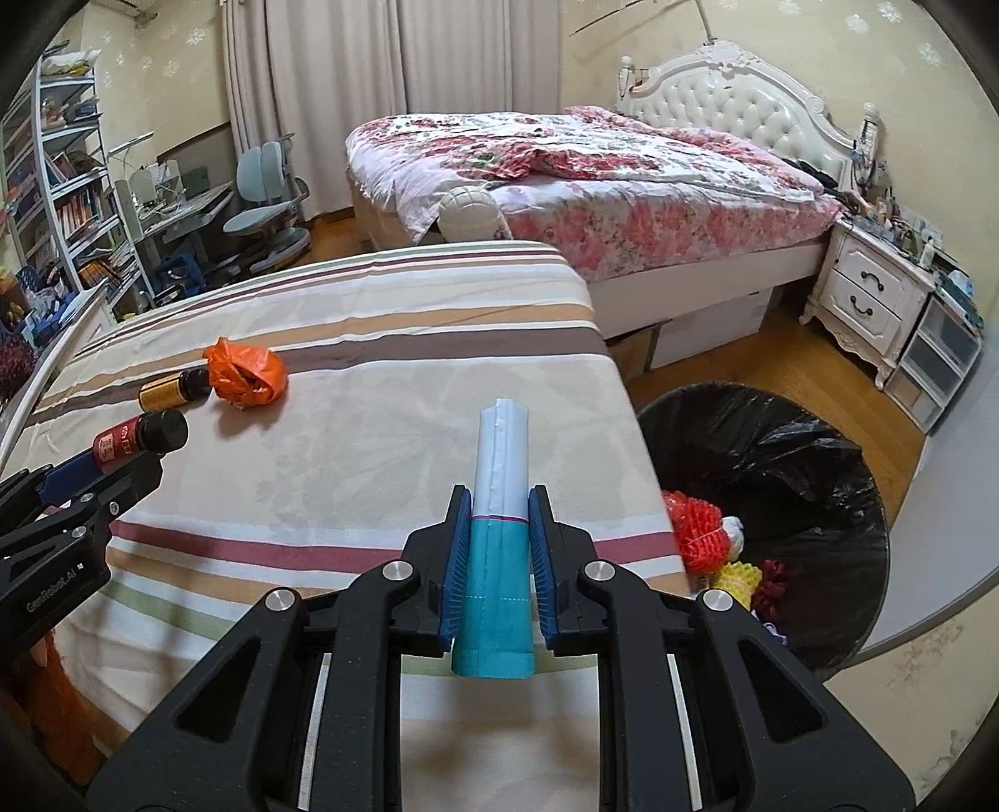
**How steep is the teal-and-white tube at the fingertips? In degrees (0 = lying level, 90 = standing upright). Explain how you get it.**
Ends: upper (502, 398); lower (497, 679)
Axis, lower to upper (right, down, forward): [0.02, -0.73, 0.68]
Up: [-0.04, -0.69, -0.72]
Result: 0°.

